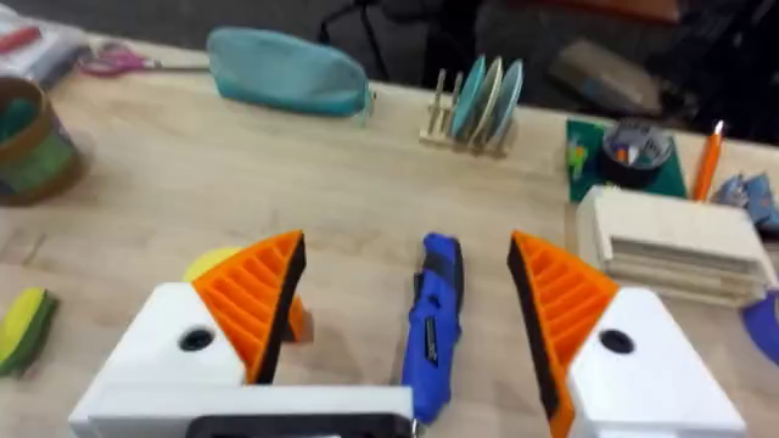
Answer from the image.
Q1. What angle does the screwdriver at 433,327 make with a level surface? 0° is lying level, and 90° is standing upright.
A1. 3 degrees

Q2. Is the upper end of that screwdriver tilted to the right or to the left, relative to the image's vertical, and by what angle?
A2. 6 degrees to the right

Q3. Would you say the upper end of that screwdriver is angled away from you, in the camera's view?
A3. Yep

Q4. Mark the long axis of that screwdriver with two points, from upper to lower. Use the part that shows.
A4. 443,234 and 422,431

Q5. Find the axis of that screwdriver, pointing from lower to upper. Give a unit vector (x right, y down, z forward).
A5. (0.16, -0.79, 0.59)

